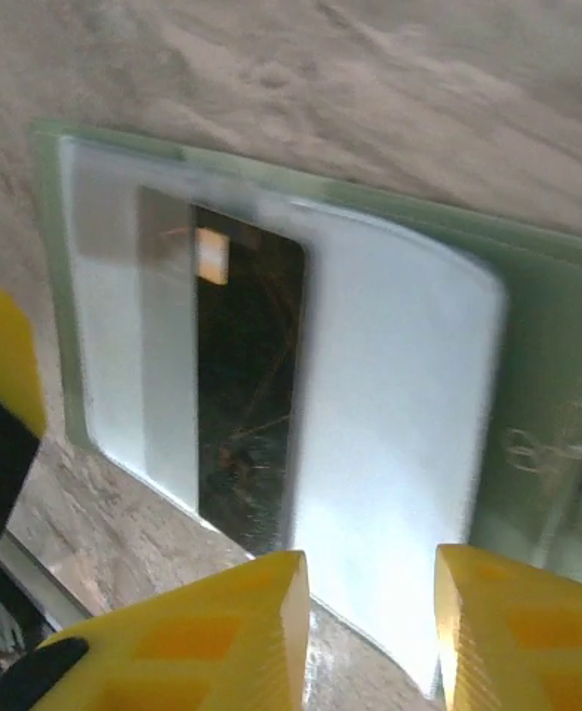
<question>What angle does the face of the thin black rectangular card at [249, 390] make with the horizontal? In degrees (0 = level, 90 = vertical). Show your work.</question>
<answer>Normal (right, down, forward): x=-0.69, y=0.26, z=-0.68
Up: x=-0.68, y=0.27, z=-0.68
Result: 0 degrees</answer>
